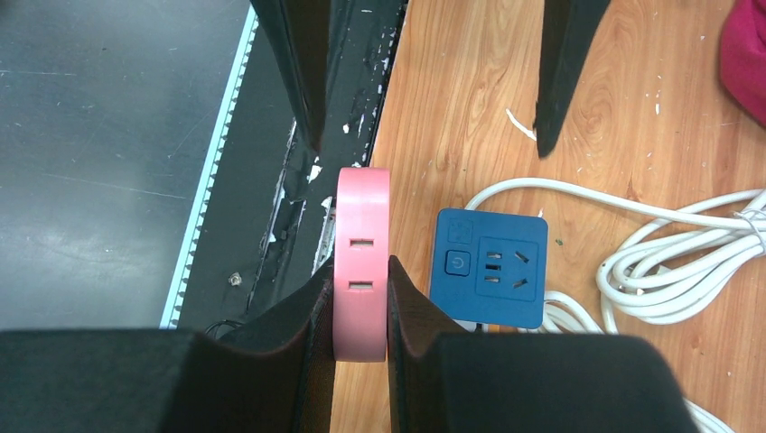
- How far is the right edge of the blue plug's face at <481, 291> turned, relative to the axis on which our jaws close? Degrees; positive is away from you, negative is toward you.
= -5
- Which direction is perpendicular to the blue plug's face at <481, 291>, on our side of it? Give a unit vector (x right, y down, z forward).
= (-0.08, -0.14, -0.99)
